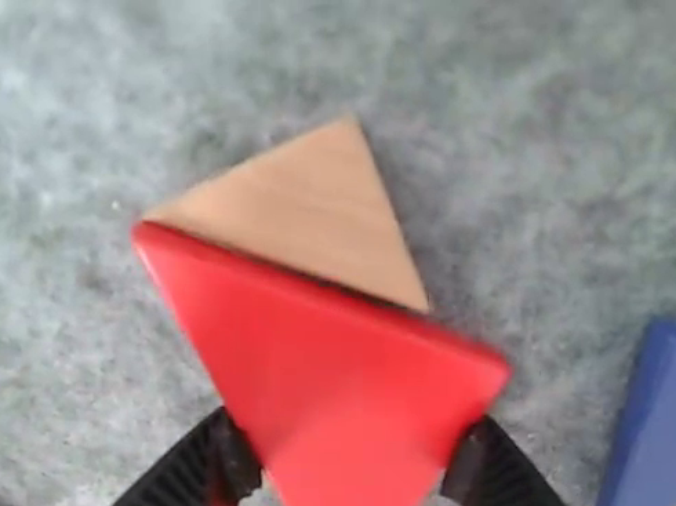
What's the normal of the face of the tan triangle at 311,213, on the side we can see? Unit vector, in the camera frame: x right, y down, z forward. x=-0.08, y=0.36, z=-0.93
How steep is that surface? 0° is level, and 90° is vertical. 2°
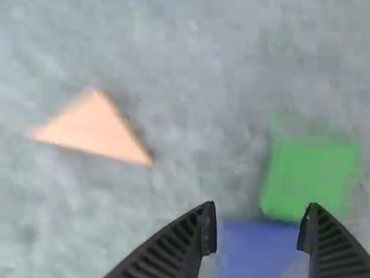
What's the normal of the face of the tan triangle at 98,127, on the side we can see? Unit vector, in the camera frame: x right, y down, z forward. x=0.01, y=0.05, z=-1.00
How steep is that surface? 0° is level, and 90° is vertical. 4°
